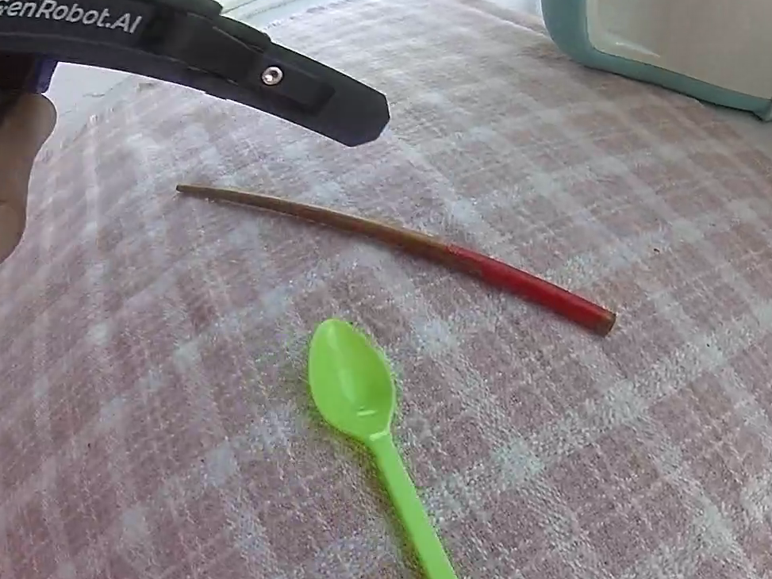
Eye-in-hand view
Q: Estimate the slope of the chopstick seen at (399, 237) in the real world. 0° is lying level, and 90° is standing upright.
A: 1°
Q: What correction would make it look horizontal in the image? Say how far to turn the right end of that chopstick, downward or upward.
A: turn it up by 18°
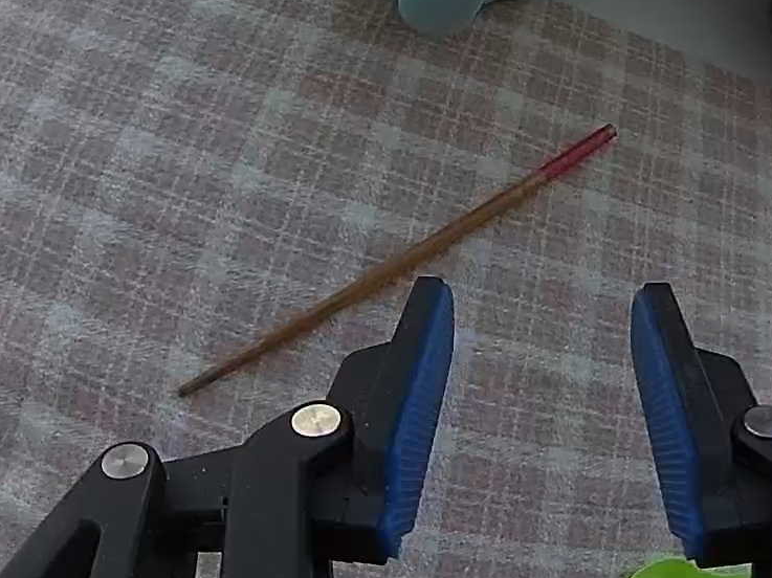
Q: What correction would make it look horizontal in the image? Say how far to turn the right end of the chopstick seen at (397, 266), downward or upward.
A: turn it down by 31°
